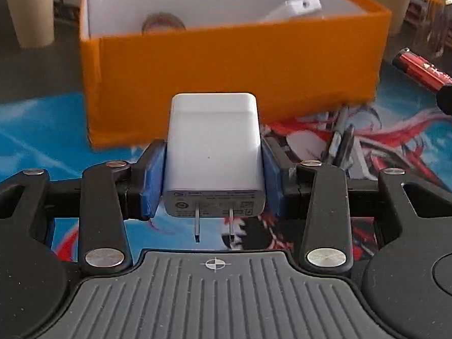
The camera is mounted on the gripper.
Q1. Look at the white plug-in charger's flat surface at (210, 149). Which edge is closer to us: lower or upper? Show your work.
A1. Normal (right, down, forward): [0.02, -0.56, -0.83]
Result: Lower

